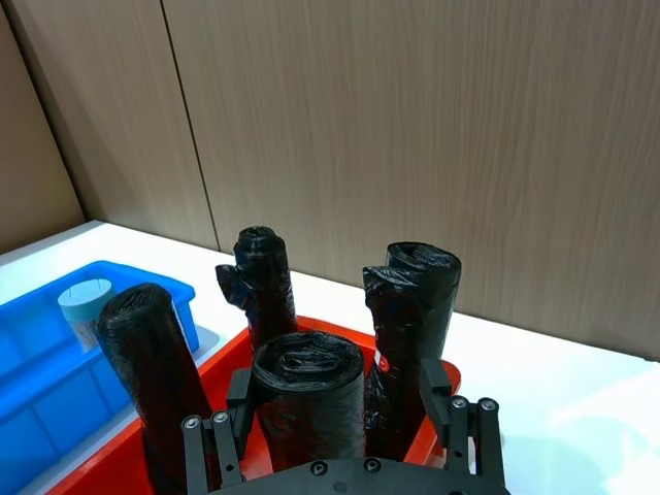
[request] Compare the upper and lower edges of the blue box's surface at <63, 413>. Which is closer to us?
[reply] upper
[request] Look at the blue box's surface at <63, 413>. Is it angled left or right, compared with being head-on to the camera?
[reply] right
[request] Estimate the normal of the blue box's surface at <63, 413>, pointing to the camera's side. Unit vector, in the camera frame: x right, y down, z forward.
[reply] (0.87, 0.21, -0.45)
